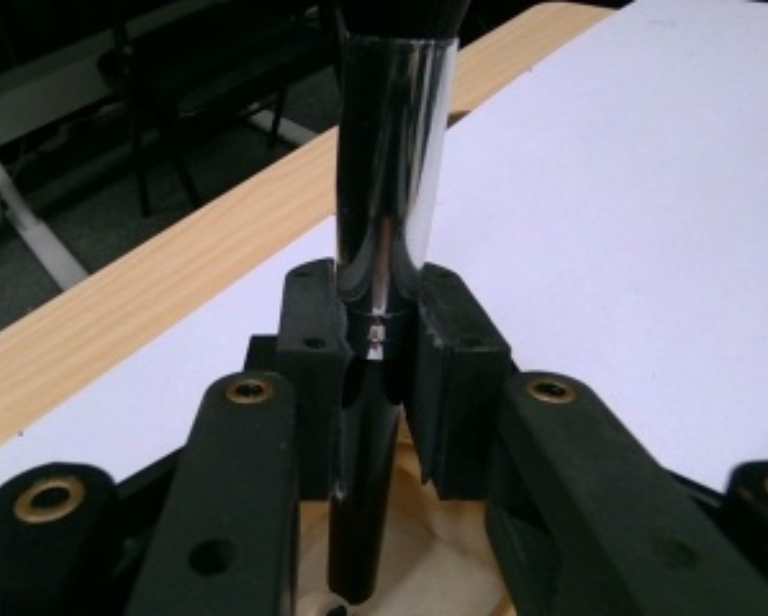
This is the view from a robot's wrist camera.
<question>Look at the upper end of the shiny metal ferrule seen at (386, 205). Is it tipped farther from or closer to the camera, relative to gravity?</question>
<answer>farther from the camera</answer>
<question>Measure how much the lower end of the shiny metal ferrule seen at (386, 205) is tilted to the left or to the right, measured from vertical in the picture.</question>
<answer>4° to the left</answer>
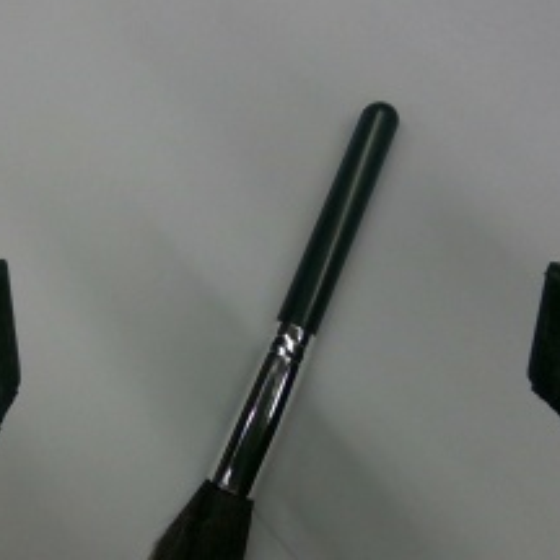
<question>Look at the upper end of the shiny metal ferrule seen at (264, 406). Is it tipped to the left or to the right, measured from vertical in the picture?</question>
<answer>to the right</answer>
